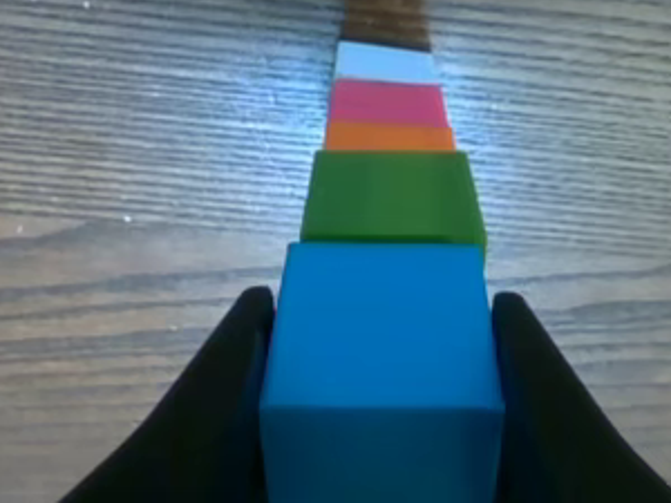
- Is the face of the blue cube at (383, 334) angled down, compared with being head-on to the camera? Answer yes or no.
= No
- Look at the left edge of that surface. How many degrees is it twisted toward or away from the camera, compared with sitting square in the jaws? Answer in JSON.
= {"direction": "none", "degrees": 0}
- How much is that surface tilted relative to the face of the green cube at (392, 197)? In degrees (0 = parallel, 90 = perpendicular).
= 2 deg
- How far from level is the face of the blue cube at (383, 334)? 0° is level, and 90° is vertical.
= 80 deg
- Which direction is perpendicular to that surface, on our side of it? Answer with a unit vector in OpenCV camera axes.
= x=-0.01, y=-0.73, z=-0.68
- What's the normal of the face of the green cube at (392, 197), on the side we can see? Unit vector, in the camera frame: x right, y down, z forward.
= x=-0.04, y=-0.73, z=-0.68
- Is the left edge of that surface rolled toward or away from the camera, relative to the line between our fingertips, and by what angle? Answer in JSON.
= {"direction": "away", "degrees": 1}
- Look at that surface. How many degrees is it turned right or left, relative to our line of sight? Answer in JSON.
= {"direction": "none", "degrees": 0}
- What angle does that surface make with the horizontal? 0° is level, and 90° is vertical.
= 80 deg
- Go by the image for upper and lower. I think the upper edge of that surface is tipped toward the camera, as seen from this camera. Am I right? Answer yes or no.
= No
